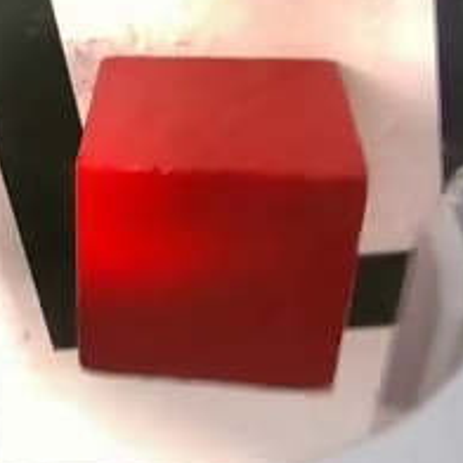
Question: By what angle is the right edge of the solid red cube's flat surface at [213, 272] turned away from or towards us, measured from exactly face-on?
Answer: towards us by 2°

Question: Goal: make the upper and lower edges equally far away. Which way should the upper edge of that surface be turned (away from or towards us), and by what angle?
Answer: turn it away from us by 31°

